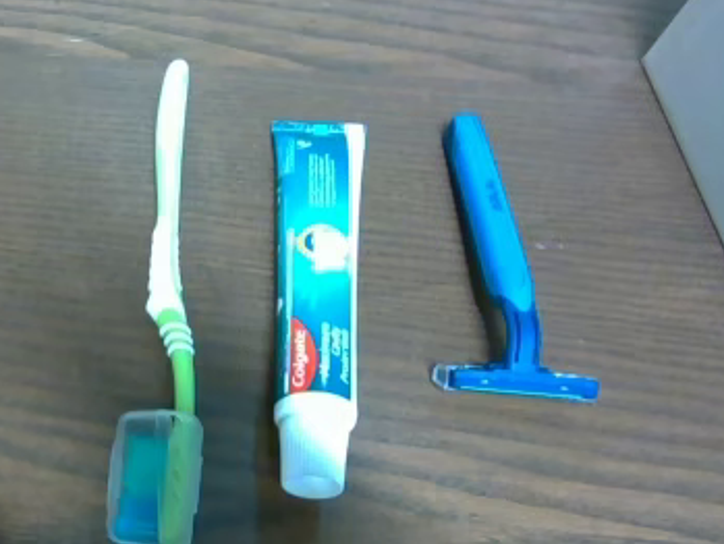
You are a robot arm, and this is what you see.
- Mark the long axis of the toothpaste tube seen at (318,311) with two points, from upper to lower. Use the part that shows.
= (325,118) and (311,498)
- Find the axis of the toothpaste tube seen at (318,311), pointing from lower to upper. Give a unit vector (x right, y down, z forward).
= (-0.02, -0.77, 0.64)
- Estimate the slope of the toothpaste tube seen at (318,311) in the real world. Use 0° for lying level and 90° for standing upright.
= 3 deg
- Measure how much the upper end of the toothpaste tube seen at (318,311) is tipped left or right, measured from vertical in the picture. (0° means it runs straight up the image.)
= right by 2 deg
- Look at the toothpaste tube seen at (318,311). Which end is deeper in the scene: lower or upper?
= the upper end
